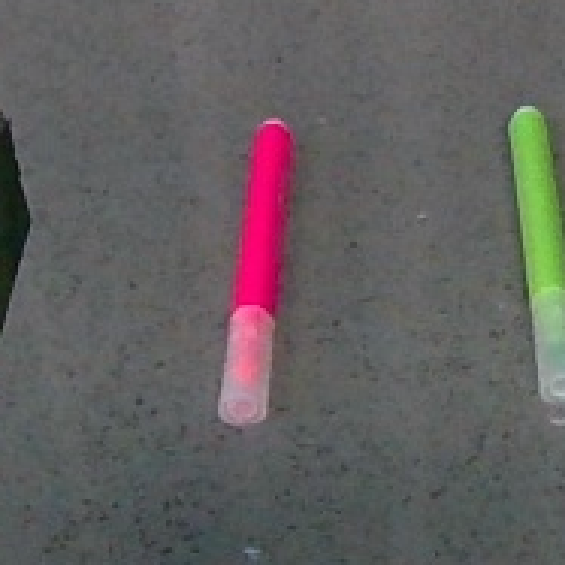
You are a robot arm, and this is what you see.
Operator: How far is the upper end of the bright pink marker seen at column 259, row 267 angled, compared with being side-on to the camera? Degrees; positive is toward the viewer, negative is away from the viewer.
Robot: -42
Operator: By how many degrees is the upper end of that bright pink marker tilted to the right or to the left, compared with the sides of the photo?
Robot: to the right by 7 deg
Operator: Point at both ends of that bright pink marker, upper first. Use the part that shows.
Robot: column 277, row 119 and column 239, row 425
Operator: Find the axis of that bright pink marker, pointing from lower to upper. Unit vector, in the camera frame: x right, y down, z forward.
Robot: x=0.07, y=-0.76, z=0.65
